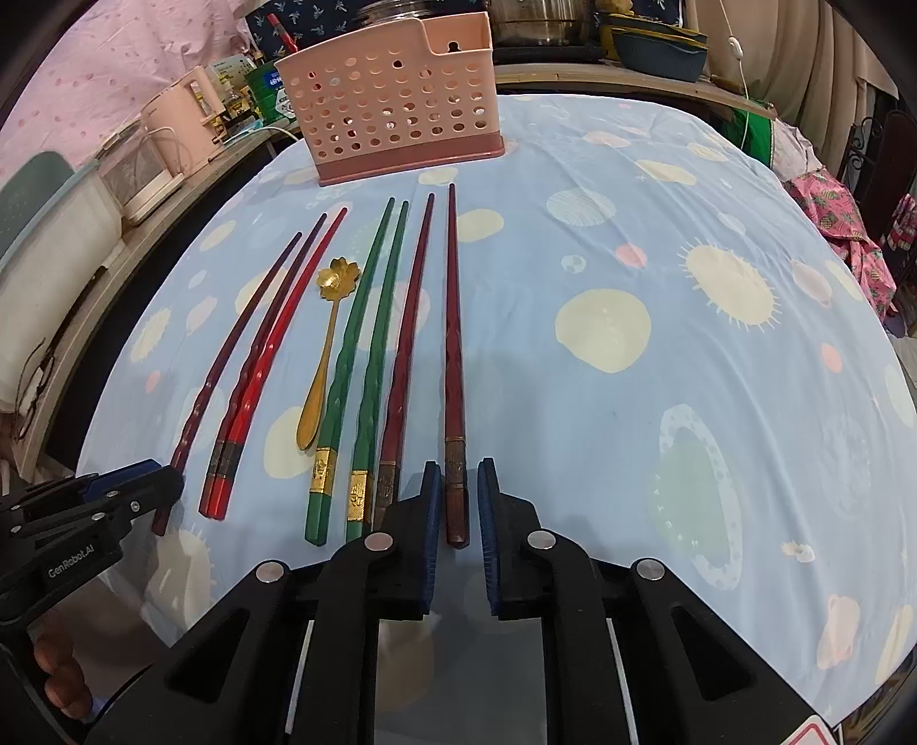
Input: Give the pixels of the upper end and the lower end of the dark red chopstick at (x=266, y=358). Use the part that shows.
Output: (x=346, y=208) and (x=214, y=519)
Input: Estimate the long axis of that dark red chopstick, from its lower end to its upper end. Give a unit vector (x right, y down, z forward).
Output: (0.10, -0.83, 0.54)
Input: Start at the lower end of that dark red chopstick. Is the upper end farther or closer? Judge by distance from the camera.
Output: Farther.
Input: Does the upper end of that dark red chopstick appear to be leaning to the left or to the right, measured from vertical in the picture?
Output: Right.
